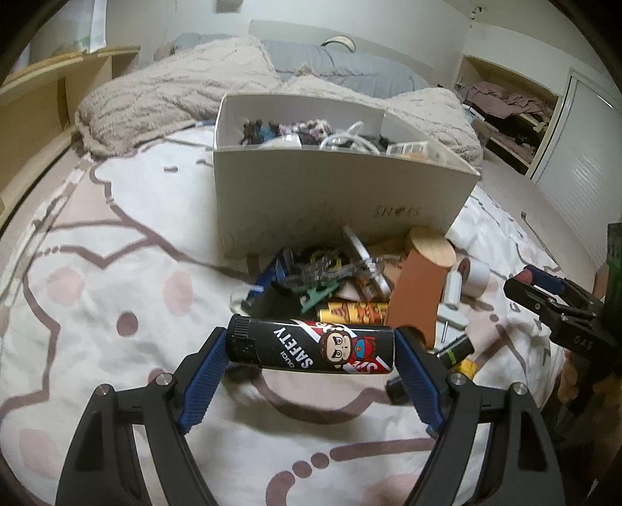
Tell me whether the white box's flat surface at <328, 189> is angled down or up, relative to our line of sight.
Down.
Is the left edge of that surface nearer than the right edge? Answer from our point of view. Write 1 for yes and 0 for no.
1
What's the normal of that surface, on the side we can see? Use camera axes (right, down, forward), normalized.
(0.27, 0.72, -0.64)
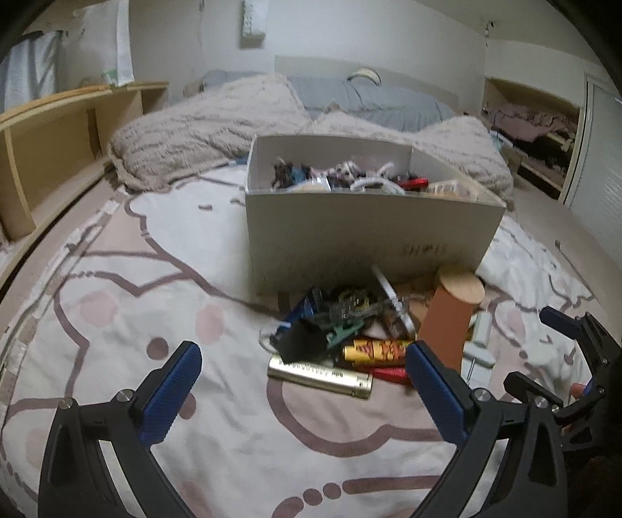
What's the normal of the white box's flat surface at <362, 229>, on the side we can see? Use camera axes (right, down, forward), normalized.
(0.16, 0.62, -0.77)
